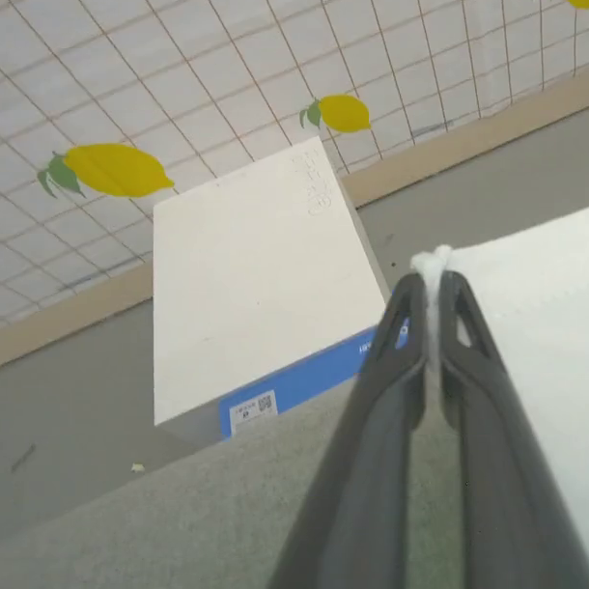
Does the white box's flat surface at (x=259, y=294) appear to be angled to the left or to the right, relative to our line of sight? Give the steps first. Normal (right, down, forward): (-0.41, -0.51, -0.76)
Result: Left.
